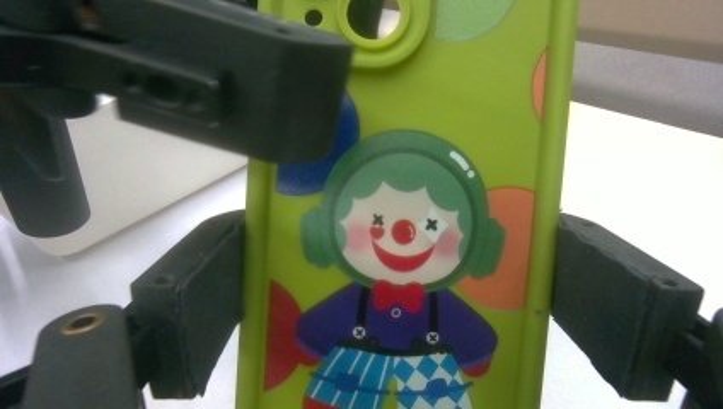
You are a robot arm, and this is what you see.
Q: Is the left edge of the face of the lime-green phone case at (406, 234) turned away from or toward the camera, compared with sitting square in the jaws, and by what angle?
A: Away from the camera by 2°
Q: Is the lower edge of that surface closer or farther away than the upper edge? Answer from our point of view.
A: Farther away
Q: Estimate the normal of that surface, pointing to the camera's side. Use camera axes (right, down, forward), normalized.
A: x=-0.03, y=0.07, z=-1.00
